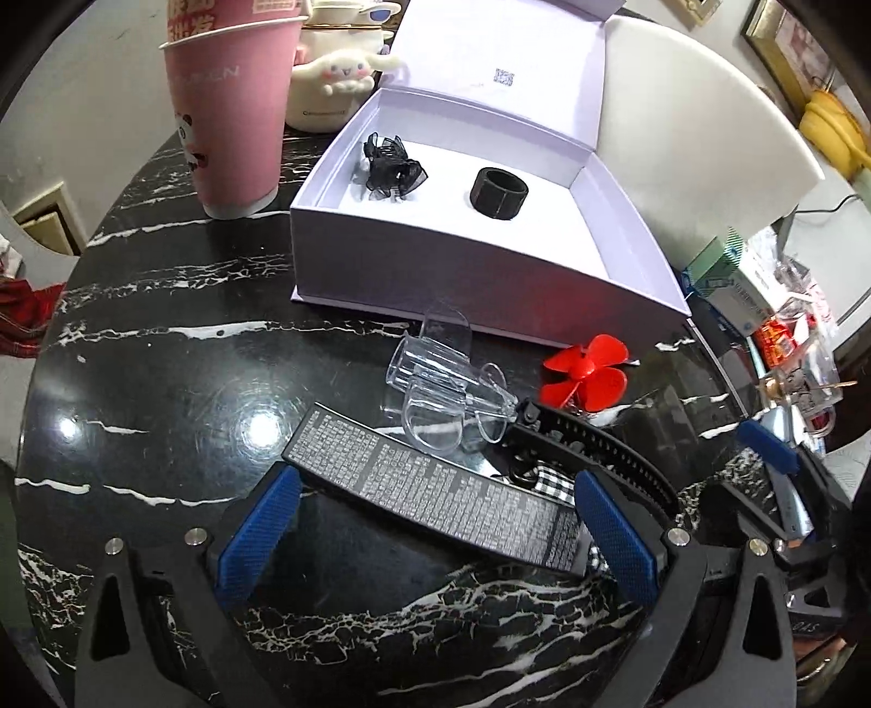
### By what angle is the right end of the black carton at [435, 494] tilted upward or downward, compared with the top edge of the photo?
23 degrees down.

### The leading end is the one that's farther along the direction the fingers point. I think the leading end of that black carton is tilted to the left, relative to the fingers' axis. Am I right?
Yep.

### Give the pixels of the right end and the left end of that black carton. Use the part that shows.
[581, 546] and [295, 427]

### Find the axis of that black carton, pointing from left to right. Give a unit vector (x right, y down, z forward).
(0.92, 0.36, -0.16)

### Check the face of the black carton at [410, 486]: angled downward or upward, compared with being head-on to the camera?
Up.

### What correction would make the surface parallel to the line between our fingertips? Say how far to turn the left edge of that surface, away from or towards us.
Turn it 1 degree away from us.

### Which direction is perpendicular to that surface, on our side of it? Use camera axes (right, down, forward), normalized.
(0.04, -0.53, -0.84)

